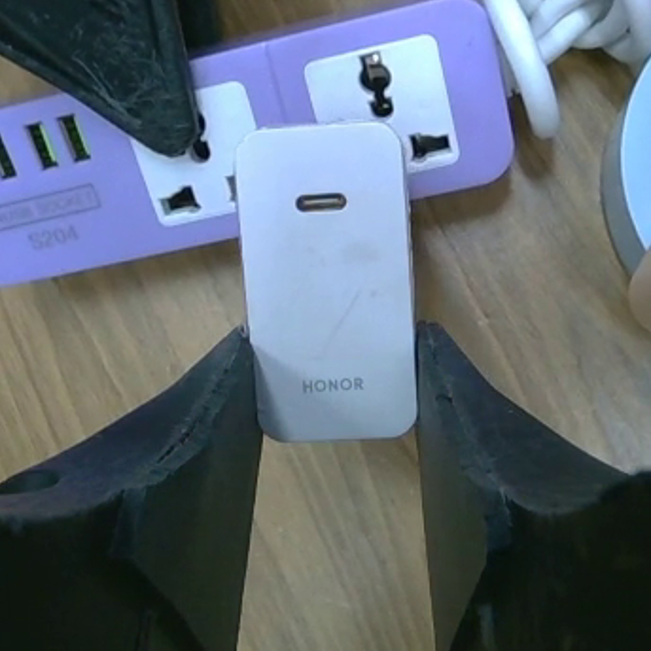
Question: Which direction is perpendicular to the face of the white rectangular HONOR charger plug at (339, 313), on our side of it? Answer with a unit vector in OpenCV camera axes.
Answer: [-0.04, 0.27, -0.96]

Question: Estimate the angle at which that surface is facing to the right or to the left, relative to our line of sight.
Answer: 1° to the left

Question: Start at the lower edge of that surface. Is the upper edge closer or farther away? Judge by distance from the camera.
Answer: closer

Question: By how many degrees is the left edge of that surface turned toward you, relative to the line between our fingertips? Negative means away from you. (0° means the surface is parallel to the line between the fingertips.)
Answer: 1

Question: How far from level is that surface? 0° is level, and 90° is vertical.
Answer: 20°

